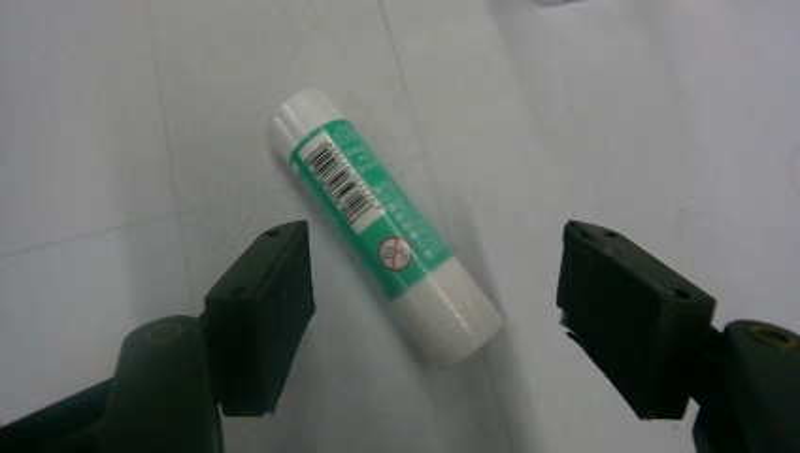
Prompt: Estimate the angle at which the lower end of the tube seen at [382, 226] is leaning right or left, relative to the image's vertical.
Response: Right by 36 degrees.

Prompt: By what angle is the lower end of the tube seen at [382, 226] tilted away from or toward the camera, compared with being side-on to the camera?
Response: Toward the camera by 9 degrees.

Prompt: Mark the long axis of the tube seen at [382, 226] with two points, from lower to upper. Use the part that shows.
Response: [474, 353] and [290, 96]

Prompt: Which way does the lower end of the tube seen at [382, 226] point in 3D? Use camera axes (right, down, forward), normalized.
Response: (0.58, 0.81, -0.11)

